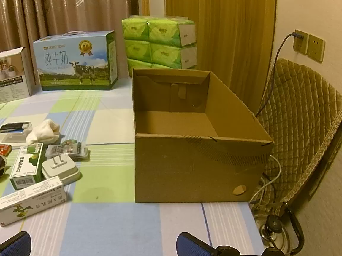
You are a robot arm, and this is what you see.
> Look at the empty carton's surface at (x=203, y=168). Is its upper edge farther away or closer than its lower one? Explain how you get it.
Normal (right, down, forward): [0.14, 0.50, -0.86]
Result: closer
